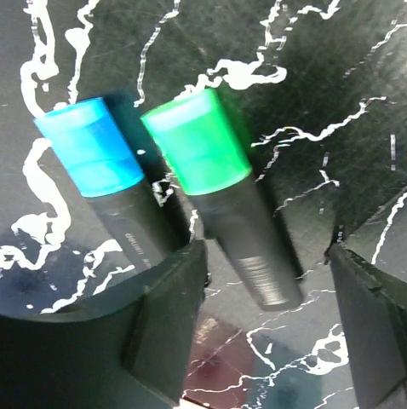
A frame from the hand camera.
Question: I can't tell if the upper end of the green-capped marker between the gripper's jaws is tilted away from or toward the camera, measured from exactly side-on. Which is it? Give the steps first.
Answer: Ends: upper (175, 99); lower (287, 311)
Axis, lower to upper (right, down, forward): (-0.43, -0.76, -0.49)
Result: toward the camera

